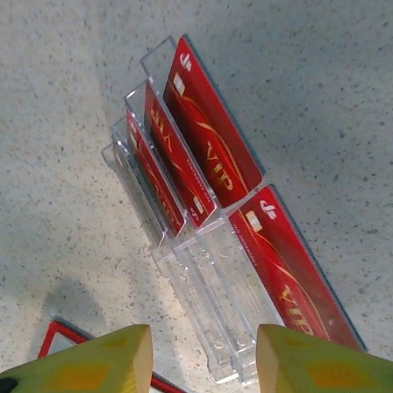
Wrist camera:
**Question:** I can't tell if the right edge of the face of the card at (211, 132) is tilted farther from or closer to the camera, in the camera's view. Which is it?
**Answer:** Closer.

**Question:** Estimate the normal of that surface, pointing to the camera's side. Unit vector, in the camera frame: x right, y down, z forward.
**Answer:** [-0.85, 0.37, -0.38]

